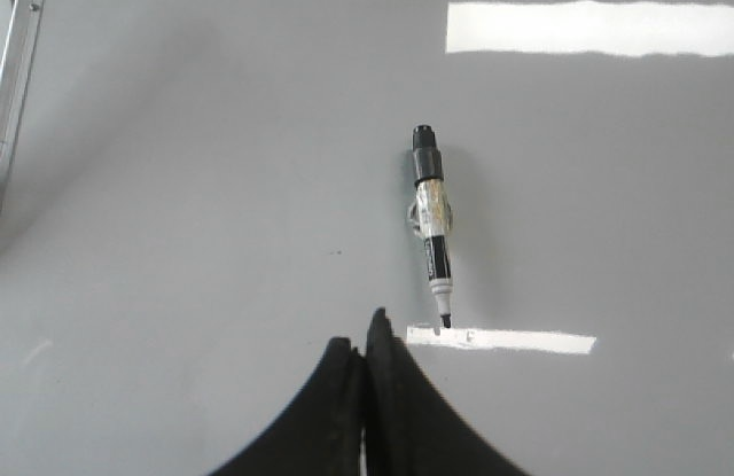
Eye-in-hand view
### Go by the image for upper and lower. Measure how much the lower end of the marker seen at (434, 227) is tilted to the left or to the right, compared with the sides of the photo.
7 degrees to the right.

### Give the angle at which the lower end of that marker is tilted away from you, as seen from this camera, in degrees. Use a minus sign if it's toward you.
-15

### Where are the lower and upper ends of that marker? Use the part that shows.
(446, 327) and (421, 125)

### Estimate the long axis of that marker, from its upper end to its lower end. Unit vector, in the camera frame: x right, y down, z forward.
[0.09, 0.97, -0.24]

